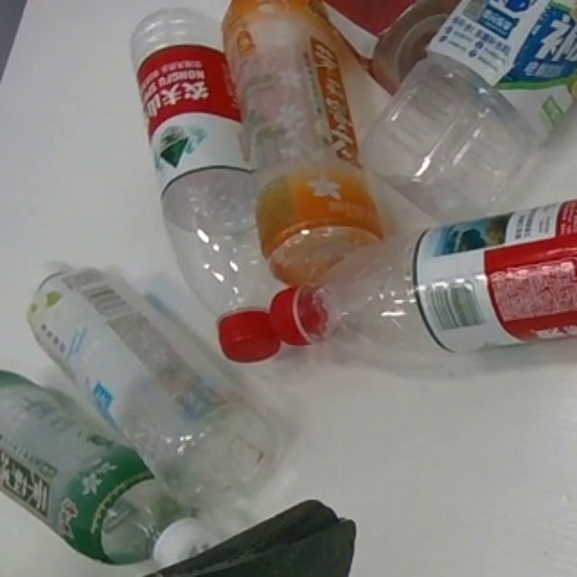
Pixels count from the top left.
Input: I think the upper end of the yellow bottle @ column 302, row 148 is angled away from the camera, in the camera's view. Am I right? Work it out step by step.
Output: Ends: upper column 276, row 0; lower column 325, row 281
Axis, lower to upper (right, down, forward): x=-0.11, y=-0.86, z=0.50
Result: Yes.
